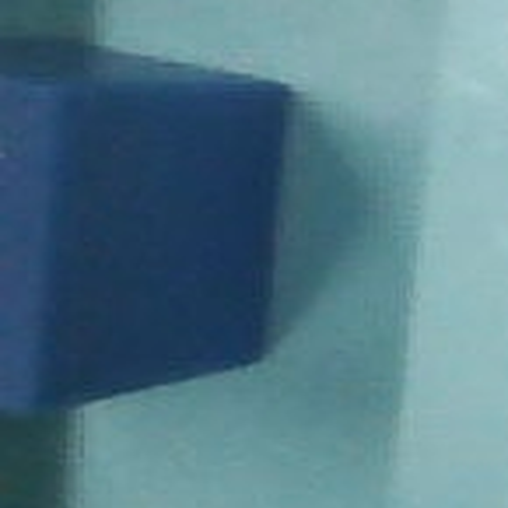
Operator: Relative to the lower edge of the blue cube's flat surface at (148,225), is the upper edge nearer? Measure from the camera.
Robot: yes
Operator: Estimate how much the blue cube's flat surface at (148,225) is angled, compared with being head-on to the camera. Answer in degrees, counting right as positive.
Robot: 51
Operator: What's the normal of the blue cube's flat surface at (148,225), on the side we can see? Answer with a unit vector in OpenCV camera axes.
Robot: x=0.80, y=0.16, z=-0.58
